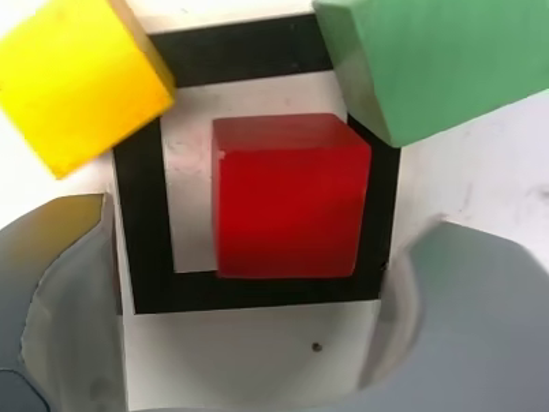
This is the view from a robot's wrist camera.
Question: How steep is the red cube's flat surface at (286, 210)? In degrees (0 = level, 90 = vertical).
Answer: 2°

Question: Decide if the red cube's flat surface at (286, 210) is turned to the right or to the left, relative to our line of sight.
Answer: right

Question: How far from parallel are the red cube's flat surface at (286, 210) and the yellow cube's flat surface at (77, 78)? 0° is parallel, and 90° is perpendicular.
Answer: 2°

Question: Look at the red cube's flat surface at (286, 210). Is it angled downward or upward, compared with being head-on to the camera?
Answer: down

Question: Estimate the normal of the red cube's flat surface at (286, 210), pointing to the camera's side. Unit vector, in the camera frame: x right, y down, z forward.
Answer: [0.17, 0.36, -0.92]

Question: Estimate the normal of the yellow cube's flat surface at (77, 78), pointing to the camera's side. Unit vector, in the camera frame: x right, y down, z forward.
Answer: [0.17, 0.38, -0.91]

